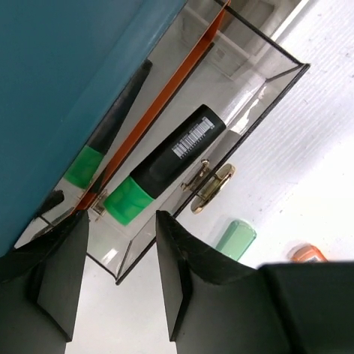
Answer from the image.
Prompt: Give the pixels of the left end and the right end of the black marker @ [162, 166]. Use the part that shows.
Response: [112, 216] and [215, 114]

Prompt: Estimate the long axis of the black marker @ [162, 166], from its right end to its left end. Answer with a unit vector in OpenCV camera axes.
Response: (-0.71, 0.69, 0.09)

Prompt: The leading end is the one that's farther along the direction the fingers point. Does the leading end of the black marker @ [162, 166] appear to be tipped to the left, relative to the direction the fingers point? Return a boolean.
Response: False

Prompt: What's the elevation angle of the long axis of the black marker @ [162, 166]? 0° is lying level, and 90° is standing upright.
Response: 2°

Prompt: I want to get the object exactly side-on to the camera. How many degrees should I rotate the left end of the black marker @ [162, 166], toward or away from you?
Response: Turn it toward me by 6°

